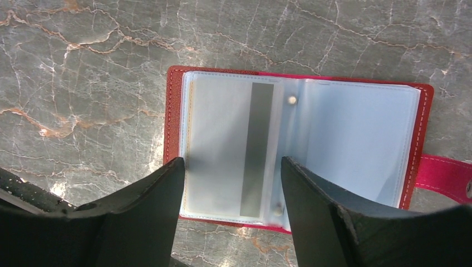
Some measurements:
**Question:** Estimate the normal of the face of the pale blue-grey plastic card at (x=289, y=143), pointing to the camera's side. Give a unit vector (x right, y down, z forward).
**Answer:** [-0.09, 0.15, -0.99]

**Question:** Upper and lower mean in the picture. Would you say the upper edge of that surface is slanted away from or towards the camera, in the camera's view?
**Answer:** Towards

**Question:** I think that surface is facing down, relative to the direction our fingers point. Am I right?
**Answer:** No

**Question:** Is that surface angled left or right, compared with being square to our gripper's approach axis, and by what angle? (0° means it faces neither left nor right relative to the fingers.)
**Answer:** Left by 7 degrees

